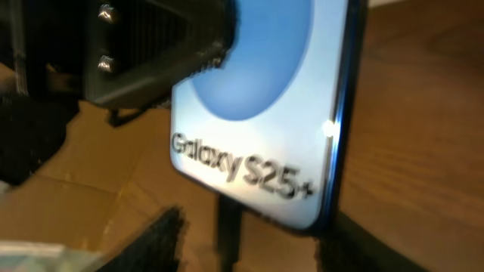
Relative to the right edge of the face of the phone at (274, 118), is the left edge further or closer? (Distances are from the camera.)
further
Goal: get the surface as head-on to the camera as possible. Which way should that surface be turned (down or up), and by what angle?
0°
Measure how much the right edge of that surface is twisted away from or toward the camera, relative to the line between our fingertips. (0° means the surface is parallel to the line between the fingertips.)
toward by 45°
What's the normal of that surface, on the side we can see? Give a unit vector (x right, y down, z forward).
(-0.70, 0.05, -0.71)
